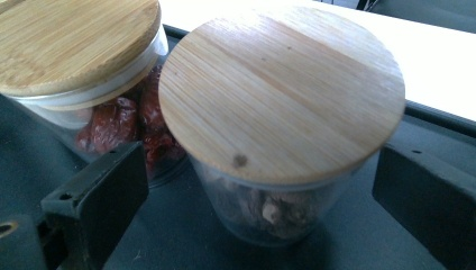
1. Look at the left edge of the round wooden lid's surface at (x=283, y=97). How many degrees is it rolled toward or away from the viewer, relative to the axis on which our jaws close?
5° away from the viewer.
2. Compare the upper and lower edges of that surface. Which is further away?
The upper edge.
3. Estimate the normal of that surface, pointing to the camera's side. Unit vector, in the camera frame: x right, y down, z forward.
x=-0.07, y=-0.55, z=-0.83
